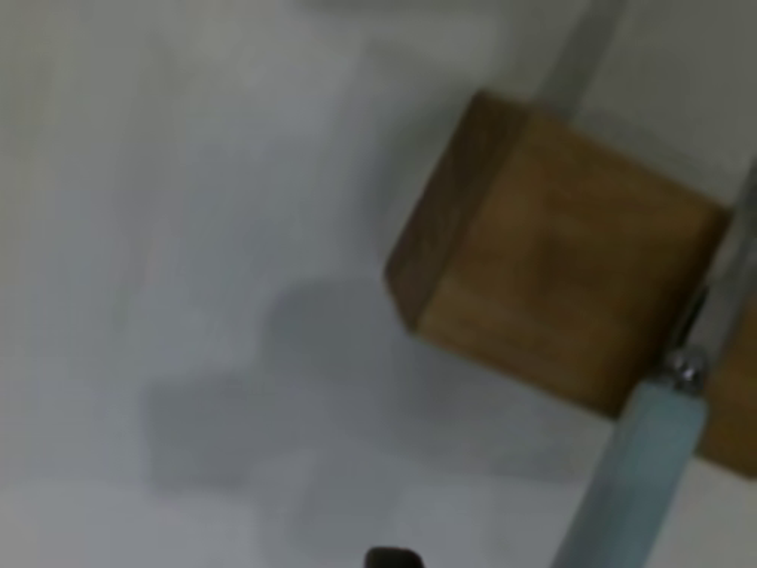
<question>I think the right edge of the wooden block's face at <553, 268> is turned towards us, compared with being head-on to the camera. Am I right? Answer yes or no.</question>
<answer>No</answer>
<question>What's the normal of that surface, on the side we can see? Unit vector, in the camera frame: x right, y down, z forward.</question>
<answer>x=0.14, y=0.22, z=-0.97</answer>
